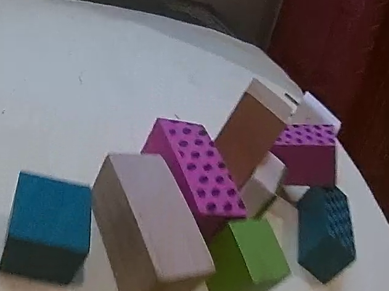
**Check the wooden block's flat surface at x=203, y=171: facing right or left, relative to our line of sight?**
right

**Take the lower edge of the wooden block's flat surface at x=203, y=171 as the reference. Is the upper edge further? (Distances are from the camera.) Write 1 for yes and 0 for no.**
1

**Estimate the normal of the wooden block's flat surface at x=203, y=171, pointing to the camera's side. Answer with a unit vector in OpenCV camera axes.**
x=0.46, y=-0.71, z=-0.53

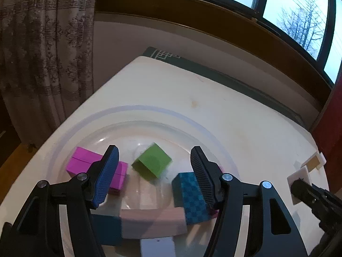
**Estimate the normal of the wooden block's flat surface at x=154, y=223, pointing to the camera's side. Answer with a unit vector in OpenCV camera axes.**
x=0.25, y=-0.65, z=-0.72

